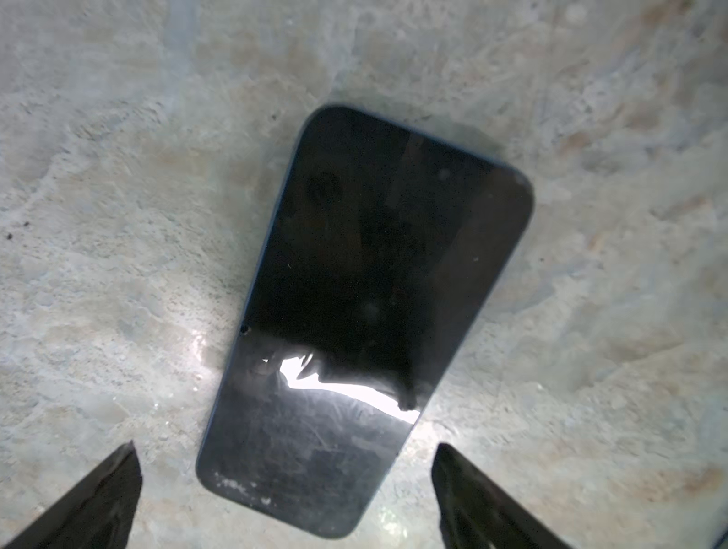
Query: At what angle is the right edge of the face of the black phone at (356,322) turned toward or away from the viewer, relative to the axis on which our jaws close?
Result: toward the viewer by 7°
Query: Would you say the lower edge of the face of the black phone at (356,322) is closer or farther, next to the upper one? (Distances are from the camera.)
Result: farther
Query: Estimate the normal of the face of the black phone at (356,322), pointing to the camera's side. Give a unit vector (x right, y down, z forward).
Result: (0.13, 0.25, -0.96)
